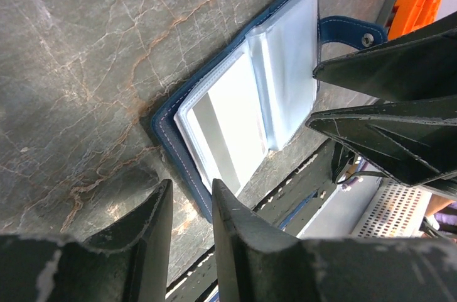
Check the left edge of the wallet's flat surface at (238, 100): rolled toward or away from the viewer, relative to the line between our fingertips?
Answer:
Toward
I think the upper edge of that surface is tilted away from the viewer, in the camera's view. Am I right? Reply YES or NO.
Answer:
NO
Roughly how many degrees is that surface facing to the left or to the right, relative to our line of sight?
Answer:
53° right
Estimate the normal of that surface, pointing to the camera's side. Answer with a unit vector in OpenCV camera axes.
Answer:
x=0.76, y=0.32, z=-0.57
